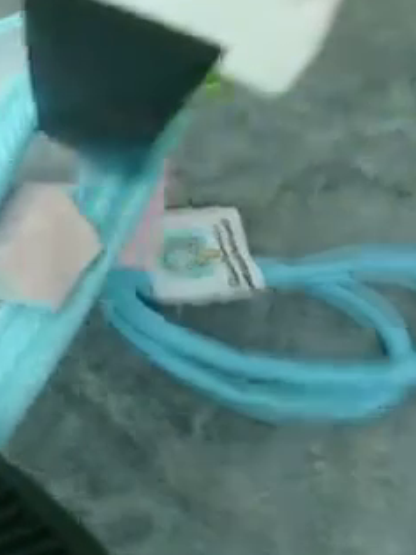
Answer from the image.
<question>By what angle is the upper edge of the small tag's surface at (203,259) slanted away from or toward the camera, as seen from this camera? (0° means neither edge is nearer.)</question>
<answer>35 degrees away.</answer>
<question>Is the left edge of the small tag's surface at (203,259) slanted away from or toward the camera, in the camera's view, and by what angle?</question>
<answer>5 degrees toward.</answer>
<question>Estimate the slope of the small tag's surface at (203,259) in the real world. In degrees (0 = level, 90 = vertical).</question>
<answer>0 degrees.</answer>
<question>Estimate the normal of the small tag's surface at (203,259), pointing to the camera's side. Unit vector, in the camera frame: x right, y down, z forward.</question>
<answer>x=0.07, y=-0.55, z=-0.83</answer>
